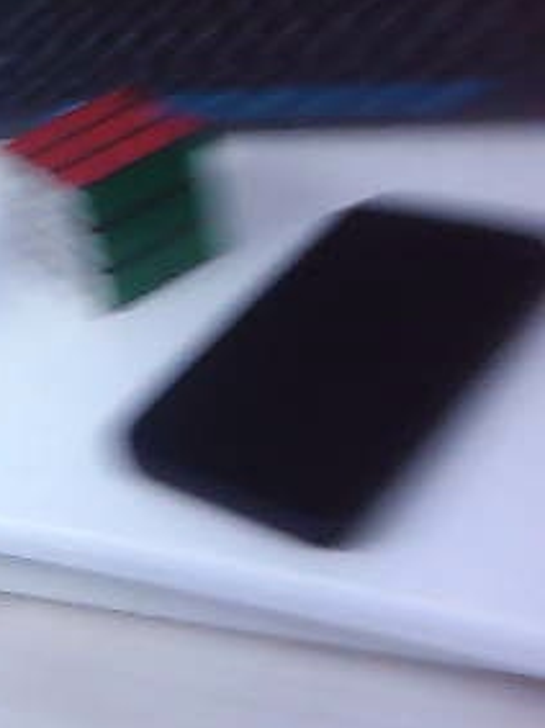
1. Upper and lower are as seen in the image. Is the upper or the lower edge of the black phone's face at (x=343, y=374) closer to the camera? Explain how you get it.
Normal (right, down, forward): x=-0.09, y=-0.78, z=-0.63
Result: Lower
